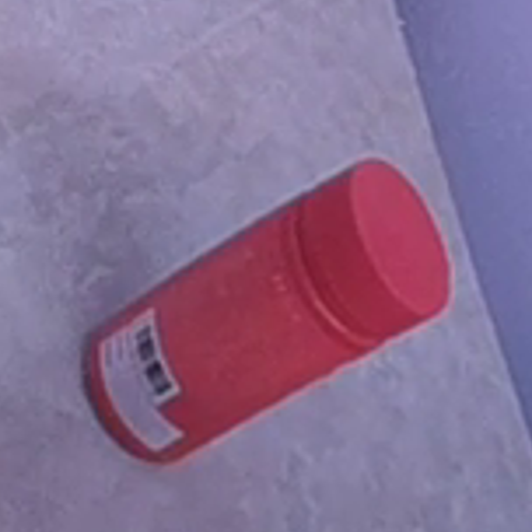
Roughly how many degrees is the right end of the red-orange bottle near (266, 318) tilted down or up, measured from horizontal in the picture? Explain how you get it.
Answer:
Ends: right (435, 223); left (103, 423)
Result: up by 31 deg
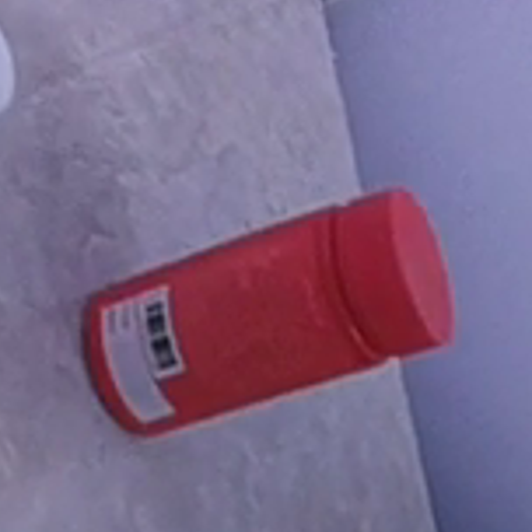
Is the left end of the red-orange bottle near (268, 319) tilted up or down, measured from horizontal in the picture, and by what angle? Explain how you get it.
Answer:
Ends: left (95, 379); right (444, 264)
Result: down by 18 deg
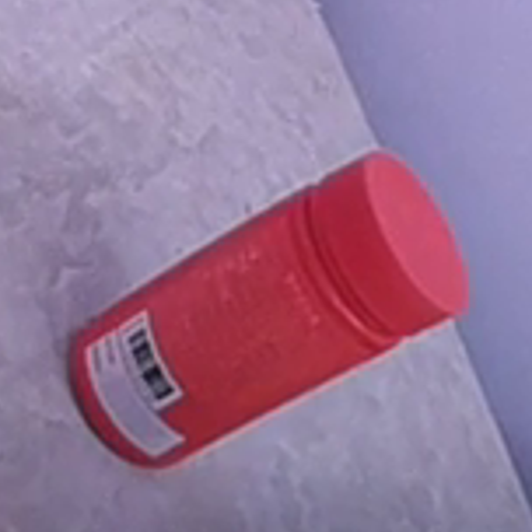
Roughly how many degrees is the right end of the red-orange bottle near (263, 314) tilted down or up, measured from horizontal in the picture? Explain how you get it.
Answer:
Ends: right (443, 216); left (88, 421)
Result: up by 30 deg
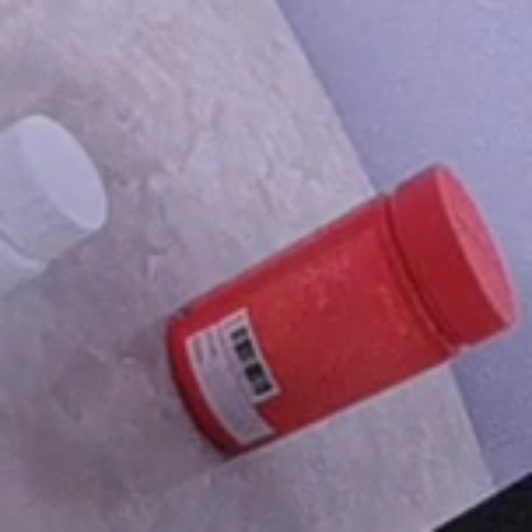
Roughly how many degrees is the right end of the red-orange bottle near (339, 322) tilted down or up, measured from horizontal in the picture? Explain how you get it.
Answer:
Ends: right (492, 237); left (185, 403)
Result: up by 28 deg
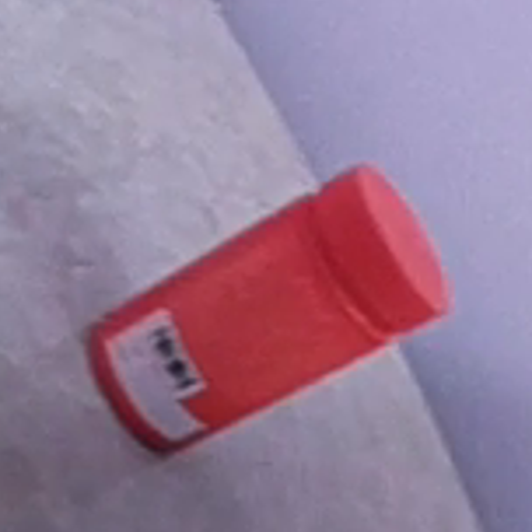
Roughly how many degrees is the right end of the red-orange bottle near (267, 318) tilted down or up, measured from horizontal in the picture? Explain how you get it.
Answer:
Ends: right (423, 231); left (111, 406)
Result: up by 29 deg
